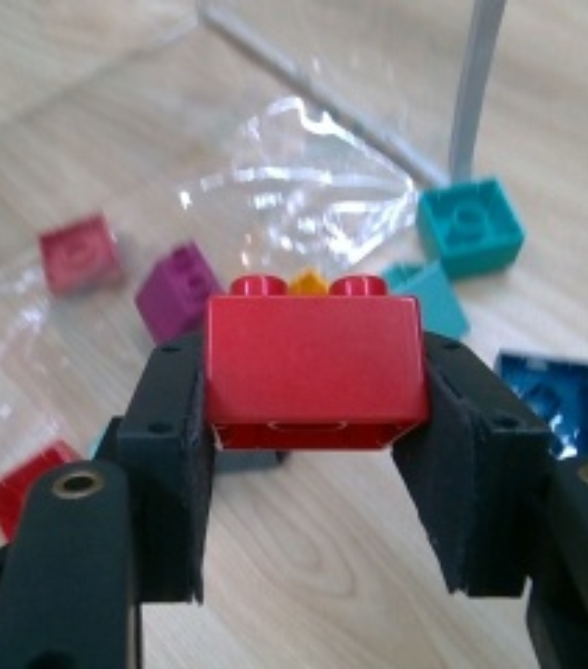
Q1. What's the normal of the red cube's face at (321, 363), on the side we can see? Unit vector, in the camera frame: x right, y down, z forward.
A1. x=0.04, y=-0.28, z=-0.96

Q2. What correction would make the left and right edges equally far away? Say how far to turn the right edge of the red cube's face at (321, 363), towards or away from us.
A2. turn it 5° towards us

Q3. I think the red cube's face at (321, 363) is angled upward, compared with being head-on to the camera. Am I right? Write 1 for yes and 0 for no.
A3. 1

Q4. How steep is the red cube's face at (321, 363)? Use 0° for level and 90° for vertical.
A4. 15°

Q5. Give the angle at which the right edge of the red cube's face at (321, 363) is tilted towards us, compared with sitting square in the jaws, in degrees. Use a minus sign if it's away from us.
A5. 2

